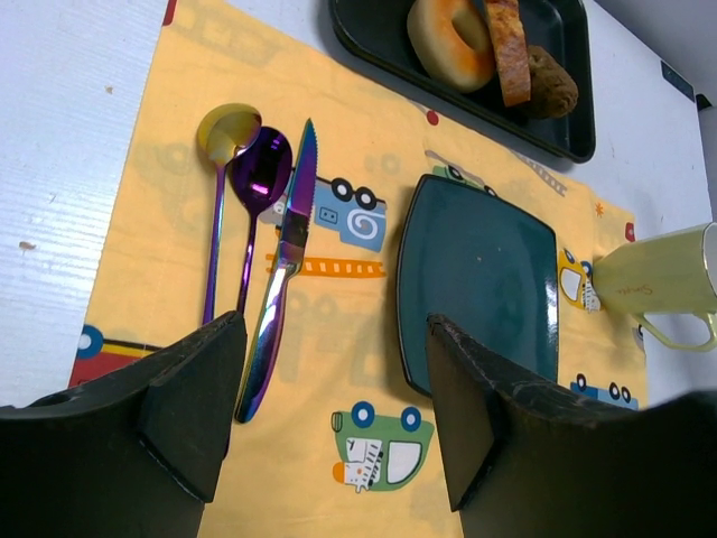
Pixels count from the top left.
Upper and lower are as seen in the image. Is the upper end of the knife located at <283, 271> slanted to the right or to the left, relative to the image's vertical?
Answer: to the right
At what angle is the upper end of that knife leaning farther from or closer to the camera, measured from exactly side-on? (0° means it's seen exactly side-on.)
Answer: 19 degrees farther from the camera
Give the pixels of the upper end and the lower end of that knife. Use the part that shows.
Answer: <319, 122> and <247, 423>
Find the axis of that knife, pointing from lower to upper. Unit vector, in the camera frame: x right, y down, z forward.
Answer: [0.17, -0.93, 0.32]
